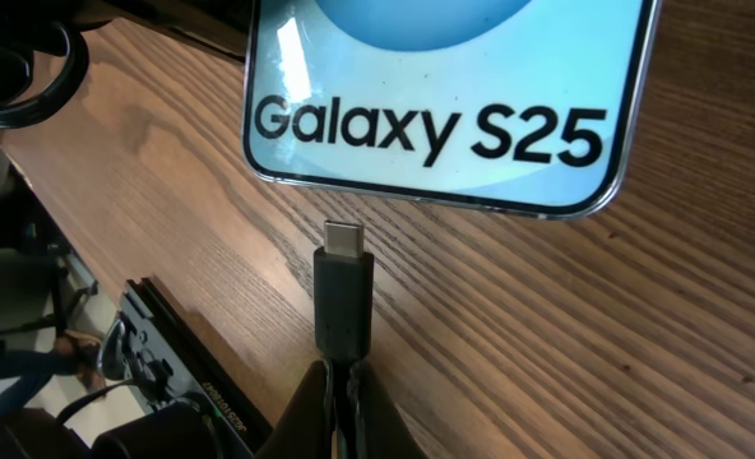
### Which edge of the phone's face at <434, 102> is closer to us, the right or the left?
The right edge.

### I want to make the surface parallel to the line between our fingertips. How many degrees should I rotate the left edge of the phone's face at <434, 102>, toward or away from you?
Turn it 23 degrees toward me.

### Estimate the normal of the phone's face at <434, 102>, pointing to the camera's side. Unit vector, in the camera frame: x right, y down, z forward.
[-0.32, 0.06, -0.94]

